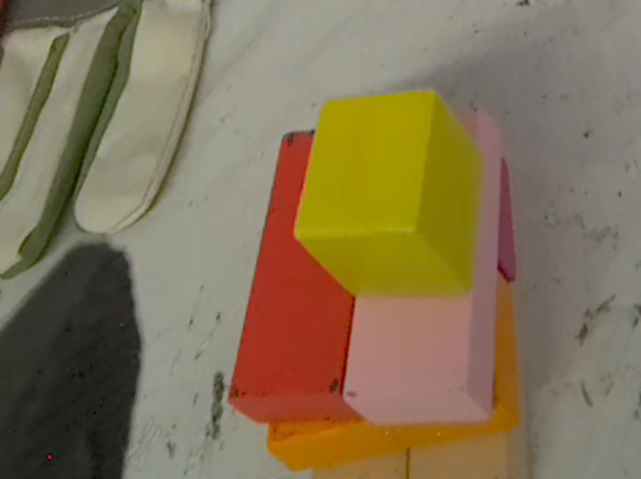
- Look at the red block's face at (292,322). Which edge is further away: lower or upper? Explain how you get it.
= Normal (right, down, forward): (-0.48, -0.41, -0.77)
Result: Upper
